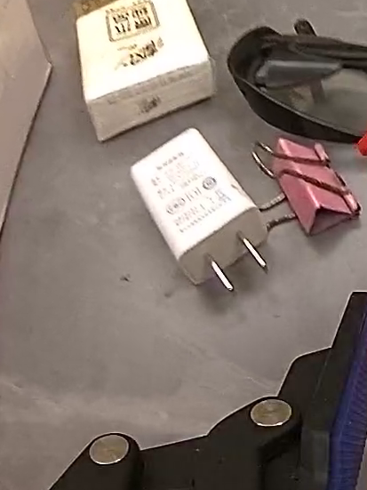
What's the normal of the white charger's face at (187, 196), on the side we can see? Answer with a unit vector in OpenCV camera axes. [-0.32, -0.47, -0.82]
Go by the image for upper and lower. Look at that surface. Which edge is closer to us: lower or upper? lower
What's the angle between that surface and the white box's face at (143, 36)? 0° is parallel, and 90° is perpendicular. 6°
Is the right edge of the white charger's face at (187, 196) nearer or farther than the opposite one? nearer
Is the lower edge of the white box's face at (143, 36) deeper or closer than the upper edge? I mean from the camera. closer
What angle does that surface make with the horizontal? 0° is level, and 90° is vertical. 3°
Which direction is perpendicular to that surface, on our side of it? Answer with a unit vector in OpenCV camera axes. [-0.21, -0.48, -0.85]
